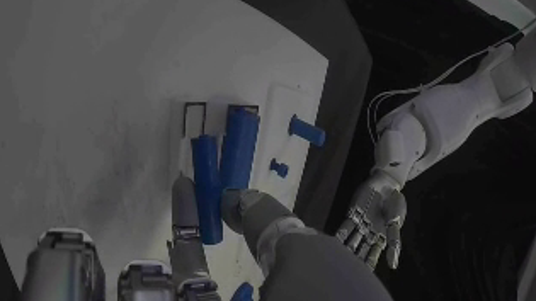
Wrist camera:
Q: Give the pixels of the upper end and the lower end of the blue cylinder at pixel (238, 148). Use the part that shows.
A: (246, 106) and (231, 189)
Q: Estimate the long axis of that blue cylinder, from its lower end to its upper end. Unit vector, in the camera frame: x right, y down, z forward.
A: (0.26, -0.95, -0.17)
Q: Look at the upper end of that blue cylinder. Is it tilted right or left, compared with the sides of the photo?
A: Right.
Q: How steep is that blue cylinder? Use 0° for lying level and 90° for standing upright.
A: 1°.
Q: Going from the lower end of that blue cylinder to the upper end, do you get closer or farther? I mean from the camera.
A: Closer.
